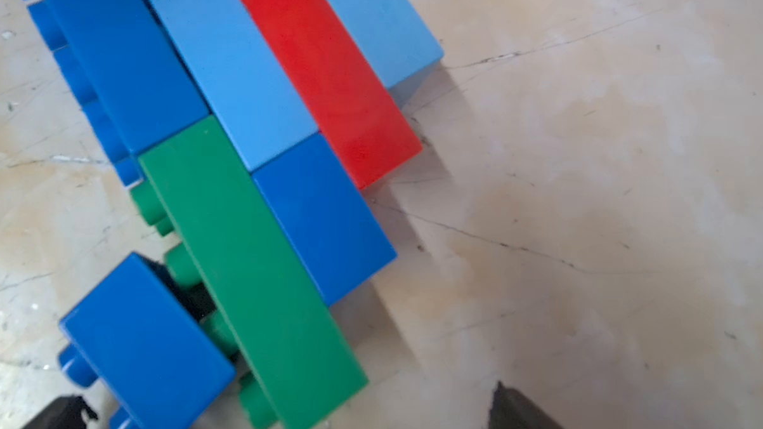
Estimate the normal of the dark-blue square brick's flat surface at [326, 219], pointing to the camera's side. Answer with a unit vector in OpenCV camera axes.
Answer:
x=0.31, y=-0.18, z=-0.93
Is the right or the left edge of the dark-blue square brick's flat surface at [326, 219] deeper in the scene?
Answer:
right
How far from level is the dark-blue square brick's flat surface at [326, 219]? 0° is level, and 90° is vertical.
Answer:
2 degrees
